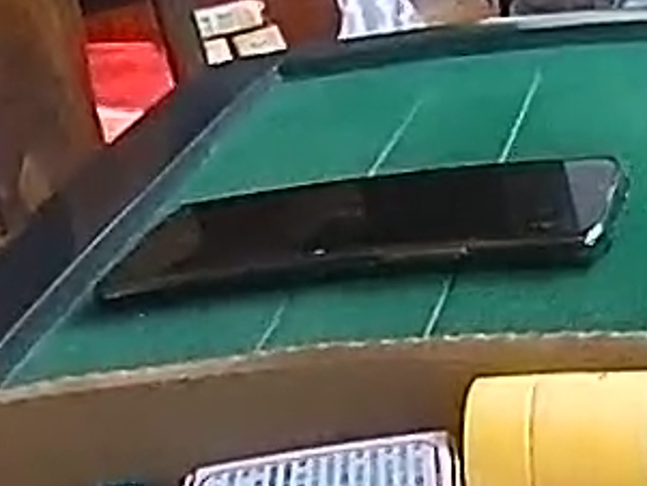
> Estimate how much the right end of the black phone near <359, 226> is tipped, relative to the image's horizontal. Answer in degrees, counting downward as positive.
-7
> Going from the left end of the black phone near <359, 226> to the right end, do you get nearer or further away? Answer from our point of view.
nearer
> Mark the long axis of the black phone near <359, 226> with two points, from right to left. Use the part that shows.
<630, 205> and <90, 270>
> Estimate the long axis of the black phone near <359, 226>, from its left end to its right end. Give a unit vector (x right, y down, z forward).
[0.93, -0.16, -0.34]
